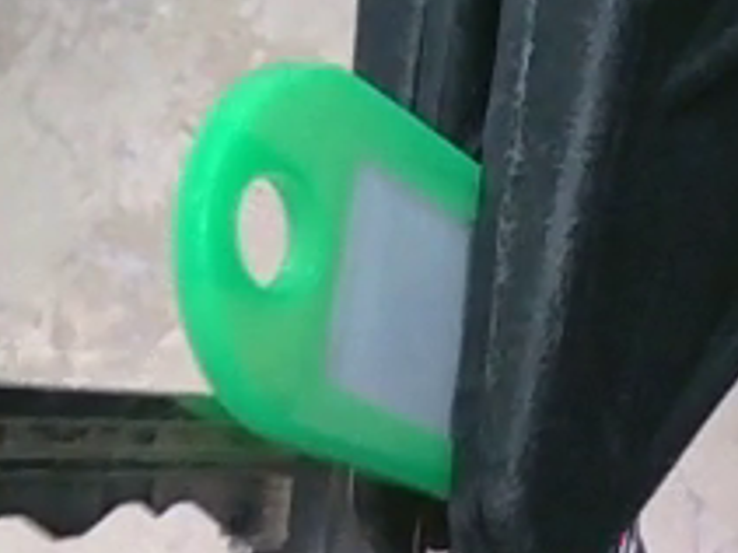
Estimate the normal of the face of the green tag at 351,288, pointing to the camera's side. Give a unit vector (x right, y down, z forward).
(0.80, 0.00, -0.60)

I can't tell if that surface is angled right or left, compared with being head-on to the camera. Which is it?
Right.

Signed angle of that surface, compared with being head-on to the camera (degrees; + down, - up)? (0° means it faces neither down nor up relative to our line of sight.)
0

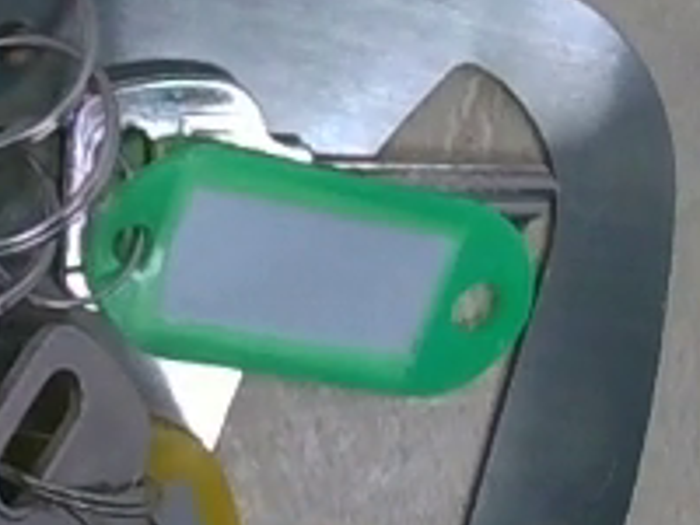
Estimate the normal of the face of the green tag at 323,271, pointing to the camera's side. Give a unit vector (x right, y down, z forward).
(0.36, 0.23, -0.90)

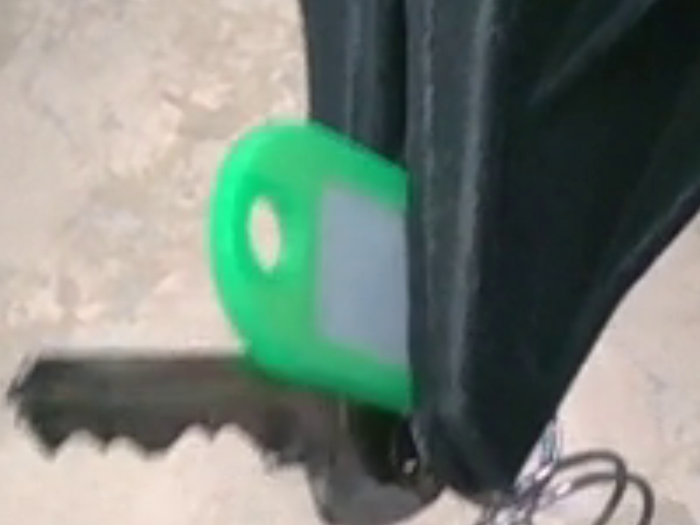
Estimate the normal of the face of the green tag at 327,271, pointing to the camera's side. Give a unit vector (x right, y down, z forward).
(0.80, -0.11, -0.60)

